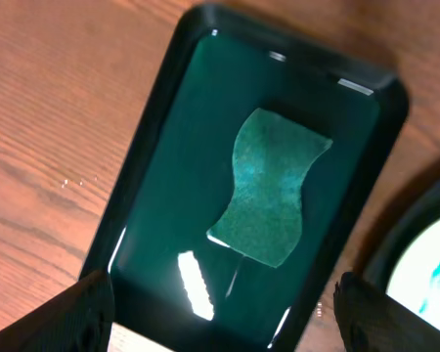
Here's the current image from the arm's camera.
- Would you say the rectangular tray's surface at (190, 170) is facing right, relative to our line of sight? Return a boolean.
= False
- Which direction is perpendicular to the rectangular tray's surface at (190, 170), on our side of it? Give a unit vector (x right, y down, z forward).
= x=-0.13, y=0.06, z=-0.99
